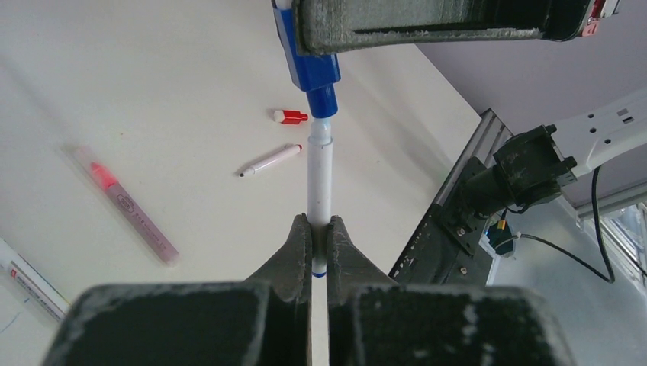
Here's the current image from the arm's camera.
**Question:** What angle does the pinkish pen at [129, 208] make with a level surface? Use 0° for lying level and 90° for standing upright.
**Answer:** 3°

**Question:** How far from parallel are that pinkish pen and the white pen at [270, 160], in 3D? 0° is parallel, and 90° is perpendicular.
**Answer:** 85°

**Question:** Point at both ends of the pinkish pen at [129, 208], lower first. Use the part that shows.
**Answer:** [175, 261] and [78, 148]

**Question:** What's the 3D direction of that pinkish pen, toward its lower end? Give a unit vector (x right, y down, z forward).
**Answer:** [0.67, 0.74, -0.06]

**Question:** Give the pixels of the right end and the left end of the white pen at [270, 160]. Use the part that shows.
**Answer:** [301, 145] and [239, 176]

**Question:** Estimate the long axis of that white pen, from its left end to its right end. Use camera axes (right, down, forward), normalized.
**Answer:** [0.62, -0.40, 0.68]

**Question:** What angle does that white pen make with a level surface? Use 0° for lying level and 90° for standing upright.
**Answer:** 1°

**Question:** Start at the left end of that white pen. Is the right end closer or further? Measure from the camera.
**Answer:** further

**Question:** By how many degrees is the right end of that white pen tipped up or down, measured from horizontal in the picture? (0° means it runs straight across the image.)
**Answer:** 26° up

